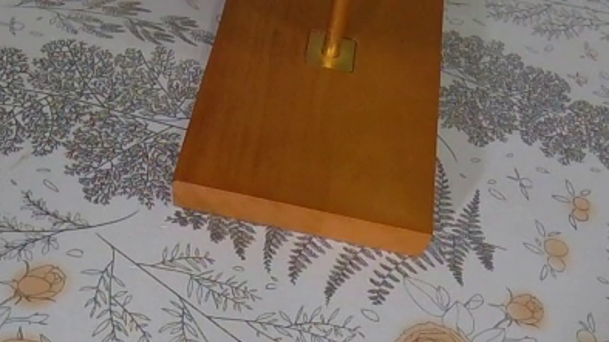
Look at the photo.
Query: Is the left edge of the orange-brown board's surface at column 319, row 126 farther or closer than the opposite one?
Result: Closer
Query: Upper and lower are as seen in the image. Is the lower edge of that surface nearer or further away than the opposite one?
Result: Nearer
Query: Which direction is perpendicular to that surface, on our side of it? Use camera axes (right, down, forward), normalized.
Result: (0.16, -0.67, -0.73)
